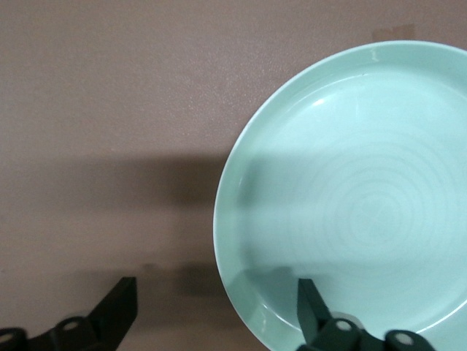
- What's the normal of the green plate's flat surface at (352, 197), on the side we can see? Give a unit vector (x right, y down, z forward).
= x=0.02, y=0.15, z=-0.99
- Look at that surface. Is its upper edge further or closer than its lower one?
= closer
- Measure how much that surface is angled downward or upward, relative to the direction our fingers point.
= downward by 4 deg
